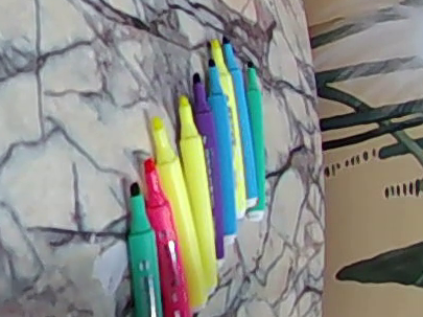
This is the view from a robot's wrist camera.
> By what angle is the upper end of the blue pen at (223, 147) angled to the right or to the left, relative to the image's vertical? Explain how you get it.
Ends: upper (213, 60); lower (228, 234)
Result: 5° to the left
